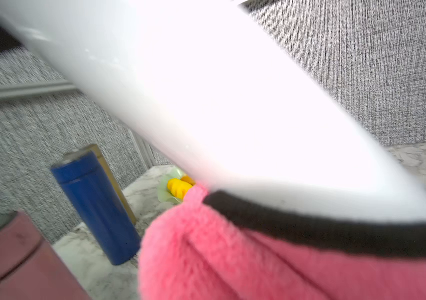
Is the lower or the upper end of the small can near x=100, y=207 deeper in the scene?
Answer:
The lower end
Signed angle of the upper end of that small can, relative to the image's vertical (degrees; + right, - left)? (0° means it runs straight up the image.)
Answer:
-30
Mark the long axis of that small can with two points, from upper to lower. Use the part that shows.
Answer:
x=69, y=153 and x=129, y=259
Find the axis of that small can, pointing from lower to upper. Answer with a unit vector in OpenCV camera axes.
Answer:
[-0.24, -0.90, -0.36]
